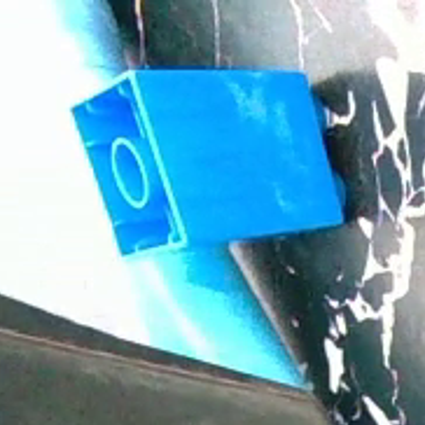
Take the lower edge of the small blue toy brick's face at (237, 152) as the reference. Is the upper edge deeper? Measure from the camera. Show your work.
Normal (right, down, forward): [0.47, -0.17, -0.86]
Result: yes
